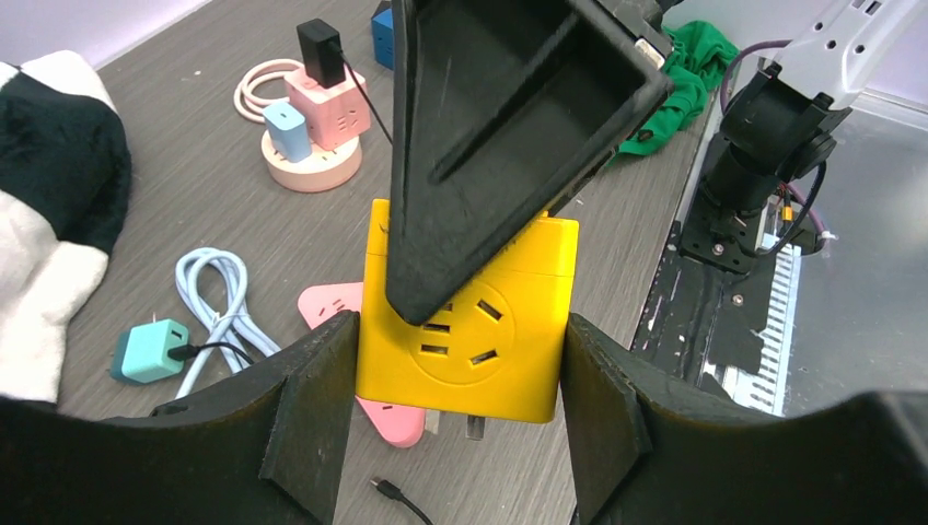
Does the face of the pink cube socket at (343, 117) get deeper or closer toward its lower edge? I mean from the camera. deeper
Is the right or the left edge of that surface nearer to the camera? left
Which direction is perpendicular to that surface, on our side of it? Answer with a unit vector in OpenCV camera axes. (0.70, 0.62, -0.36)
